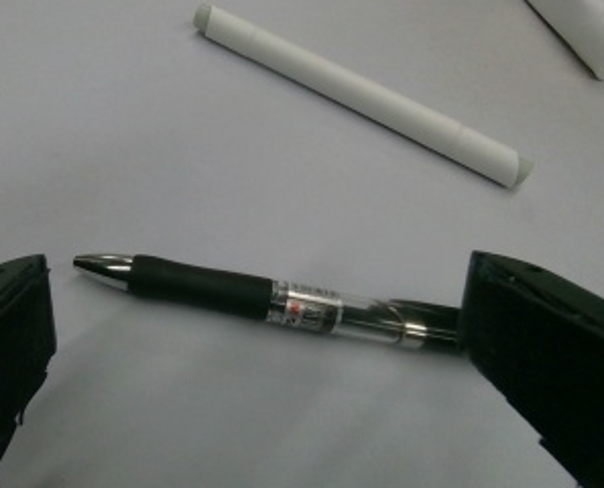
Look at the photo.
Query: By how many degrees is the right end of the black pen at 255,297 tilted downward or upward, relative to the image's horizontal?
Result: 11° down
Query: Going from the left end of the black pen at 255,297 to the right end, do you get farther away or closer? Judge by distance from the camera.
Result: farther away
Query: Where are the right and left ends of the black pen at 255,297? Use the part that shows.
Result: 458,337 and 73,261
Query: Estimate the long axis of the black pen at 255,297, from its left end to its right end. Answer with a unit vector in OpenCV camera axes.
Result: x=0.95, y=0.20, z=0.23
